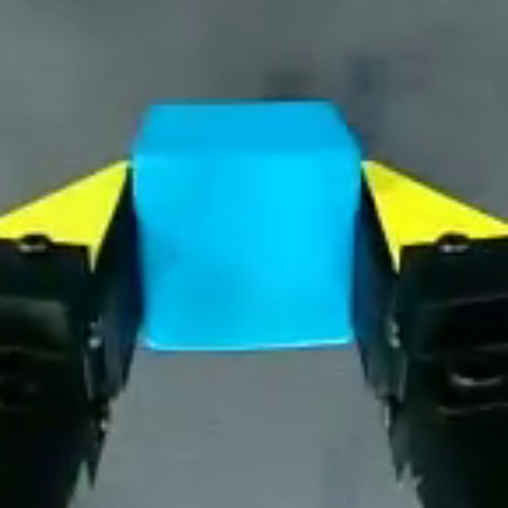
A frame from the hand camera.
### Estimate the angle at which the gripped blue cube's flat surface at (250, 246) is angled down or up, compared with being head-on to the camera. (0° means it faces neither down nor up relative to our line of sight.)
Down by 20°.

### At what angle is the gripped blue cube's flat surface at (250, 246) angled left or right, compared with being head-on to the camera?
Right by 4°.

